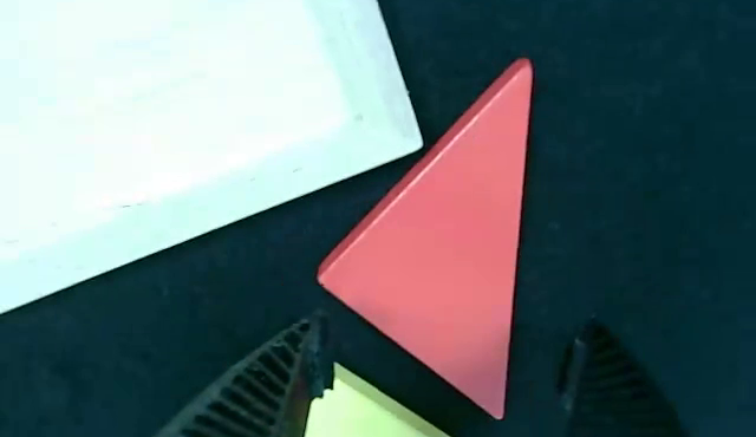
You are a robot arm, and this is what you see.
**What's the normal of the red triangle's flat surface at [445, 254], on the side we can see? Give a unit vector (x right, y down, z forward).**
[0.08, 0.38, -0.92]

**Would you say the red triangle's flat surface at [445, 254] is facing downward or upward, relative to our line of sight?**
down

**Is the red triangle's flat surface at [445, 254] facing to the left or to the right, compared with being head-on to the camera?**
right

